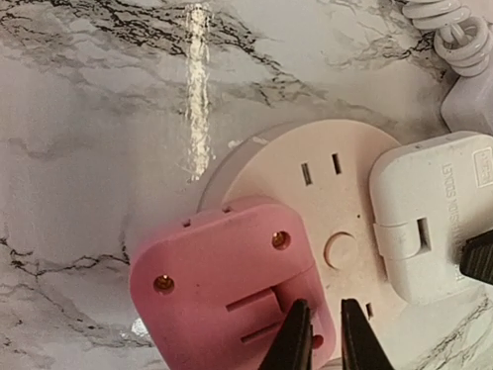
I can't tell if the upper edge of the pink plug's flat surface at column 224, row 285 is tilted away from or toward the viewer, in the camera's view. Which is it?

Toward.

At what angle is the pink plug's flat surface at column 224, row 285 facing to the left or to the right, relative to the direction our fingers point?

33 degrees right.

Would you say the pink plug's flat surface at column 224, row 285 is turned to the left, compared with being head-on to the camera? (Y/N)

N

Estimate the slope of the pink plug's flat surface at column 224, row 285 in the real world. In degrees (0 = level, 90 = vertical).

2 degrees.

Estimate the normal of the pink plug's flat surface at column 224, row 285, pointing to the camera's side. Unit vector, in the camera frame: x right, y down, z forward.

[0.27, 0.07, -0.96]

